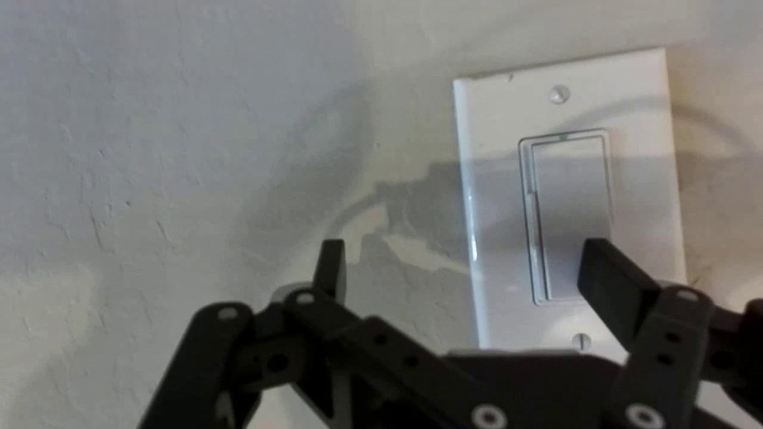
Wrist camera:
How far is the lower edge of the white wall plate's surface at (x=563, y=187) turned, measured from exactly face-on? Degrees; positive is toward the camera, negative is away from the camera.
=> 3
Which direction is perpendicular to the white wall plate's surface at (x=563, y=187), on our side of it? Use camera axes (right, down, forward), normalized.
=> x=-0.21, y=0.00, z=-0.98
